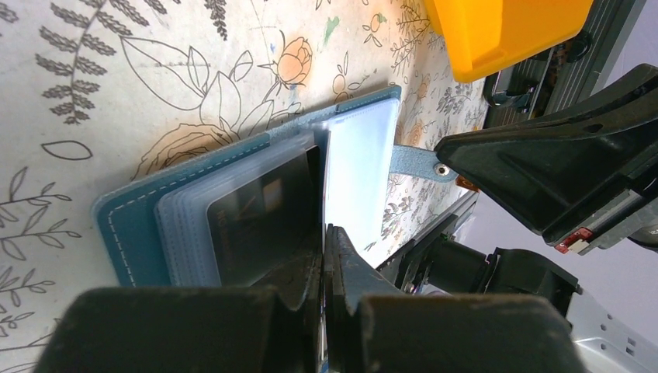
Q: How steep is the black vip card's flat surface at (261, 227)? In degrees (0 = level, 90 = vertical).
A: 4°
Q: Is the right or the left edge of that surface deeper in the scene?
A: right
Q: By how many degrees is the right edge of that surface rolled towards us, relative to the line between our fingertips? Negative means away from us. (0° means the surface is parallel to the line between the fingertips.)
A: -55
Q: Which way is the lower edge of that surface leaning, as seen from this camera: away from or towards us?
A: away
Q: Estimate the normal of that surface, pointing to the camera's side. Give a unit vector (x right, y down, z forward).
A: (0.81, 0.27, -0.52)
